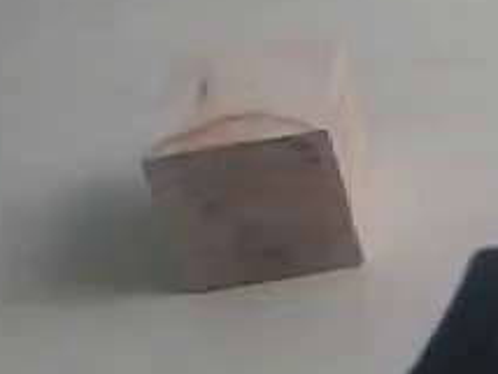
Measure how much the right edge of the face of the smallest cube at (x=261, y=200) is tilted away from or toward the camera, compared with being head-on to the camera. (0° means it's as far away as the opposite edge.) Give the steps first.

Normal (right, down, forward): (-0.14, 0.66, -0.74)
Result: toward by 10°

